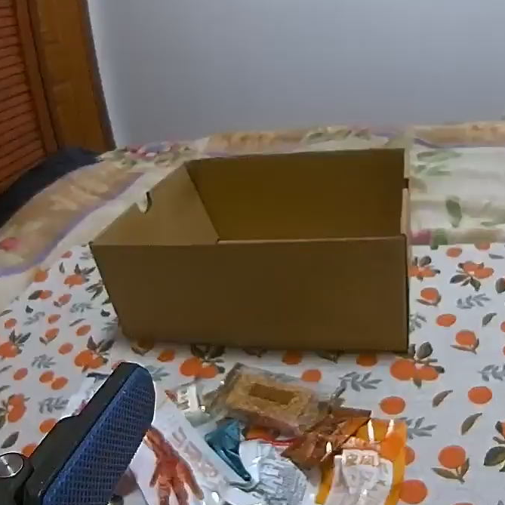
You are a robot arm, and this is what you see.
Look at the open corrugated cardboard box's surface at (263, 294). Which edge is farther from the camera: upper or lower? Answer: The lower edge
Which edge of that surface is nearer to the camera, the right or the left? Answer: The right edge
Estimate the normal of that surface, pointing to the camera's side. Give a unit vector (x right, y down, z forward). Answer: [-0.28, 0.54, -0.79]
